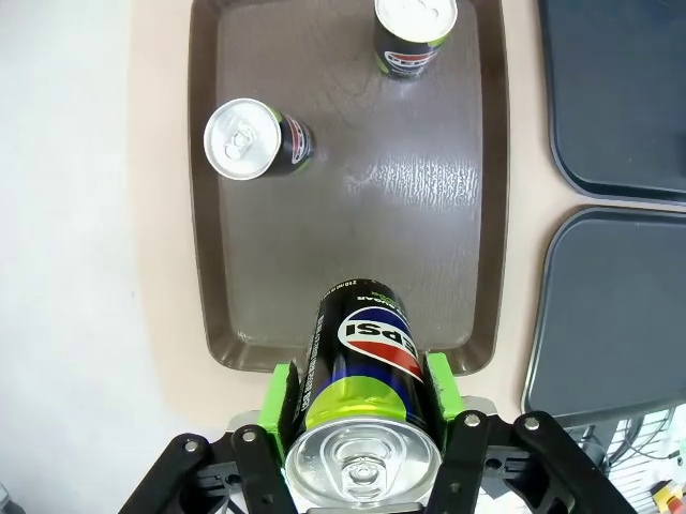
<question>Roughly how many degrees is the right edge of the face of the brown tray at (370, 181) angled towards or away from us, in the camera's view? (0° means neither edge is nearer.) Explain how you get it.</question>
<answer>Normal (right, down, forward): (-0.08, 0.24, -0.97)
Result: 0 deg</answer>
